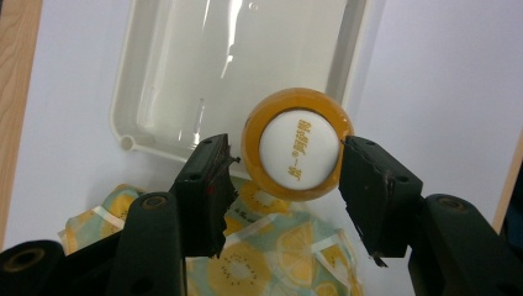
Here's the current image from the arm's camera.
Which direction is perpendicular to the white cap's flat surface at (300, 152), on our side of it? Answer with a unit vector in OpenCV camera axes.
(-0.11, 0.10, -0.99)
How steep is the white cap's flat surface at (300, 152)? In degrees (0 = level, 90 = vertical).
3 deg.
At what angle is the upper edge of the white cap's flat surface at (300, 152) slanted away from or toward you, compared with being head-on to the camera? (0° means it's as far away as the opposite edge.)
Toward by 7 deg.
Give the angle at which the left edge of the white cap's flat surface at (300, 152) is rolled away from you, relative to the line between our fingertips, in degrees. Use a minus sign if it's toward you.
6
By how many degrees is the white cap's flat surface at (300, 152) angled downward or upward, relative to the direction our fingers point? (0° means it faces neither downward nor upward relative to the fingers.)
Up by 12 deg.
